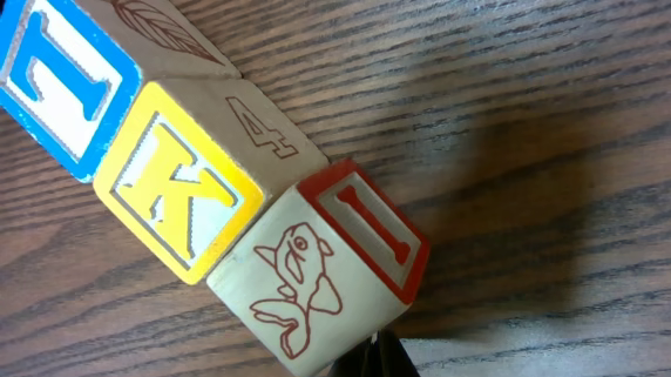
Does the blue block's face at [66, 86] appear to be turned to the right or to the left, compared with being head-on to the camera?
Left
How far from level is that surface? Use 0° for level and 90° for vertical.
3°
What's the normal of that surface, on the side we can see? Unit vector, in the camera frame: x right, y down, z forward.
(-0.35, 0.18, -0.92)
